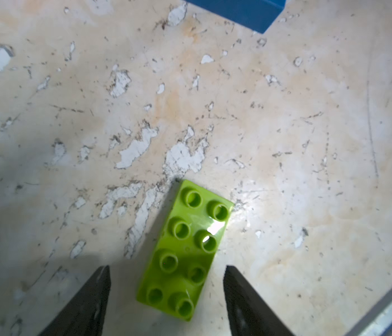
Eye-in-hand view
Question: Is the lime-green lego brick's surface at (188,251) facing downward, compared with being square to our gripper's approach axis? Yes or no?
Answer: no

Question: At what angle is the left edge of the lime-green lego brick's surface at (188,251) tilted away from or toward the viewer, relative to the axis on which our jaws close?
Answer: toward the viewer by 5 degrees

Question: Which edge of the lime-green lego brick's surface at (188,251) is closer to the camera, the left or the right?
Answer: the left edge

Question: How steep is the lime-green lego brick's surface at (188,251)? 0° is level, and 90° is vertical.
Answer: 4 degrees

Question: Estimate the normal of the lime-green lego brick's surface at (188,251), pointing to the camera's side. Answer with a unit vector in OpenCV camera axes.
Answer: (0.22, -0.13, -0.97)

